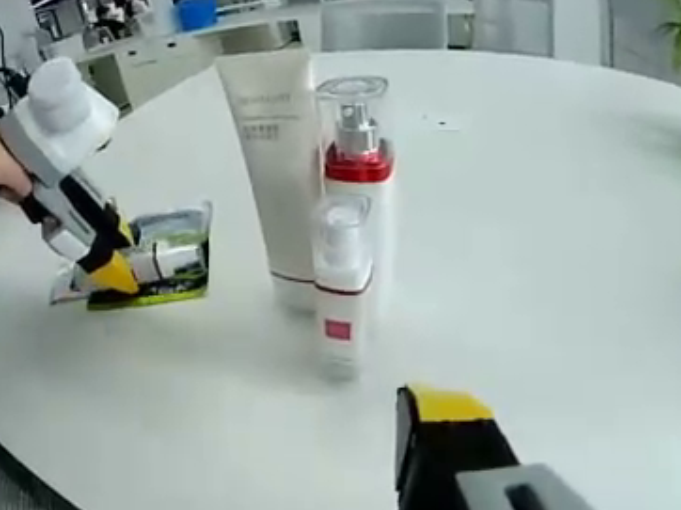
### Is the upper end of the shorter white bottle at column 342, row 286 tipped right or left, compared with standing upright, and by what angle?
1 degree right

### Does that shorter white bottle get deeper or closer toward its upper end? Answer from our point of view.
Closer

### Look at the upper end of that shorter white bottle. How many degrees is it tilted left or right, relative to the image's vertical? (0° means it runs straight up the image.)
0 degrees

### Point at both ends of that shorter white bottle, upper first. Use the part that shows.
column 339, row 194 and column 339, row 377

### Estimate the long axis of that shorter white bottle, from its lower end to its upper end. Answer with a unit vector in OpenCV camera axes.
x=-0.03, y=-0.84, z=-0.54

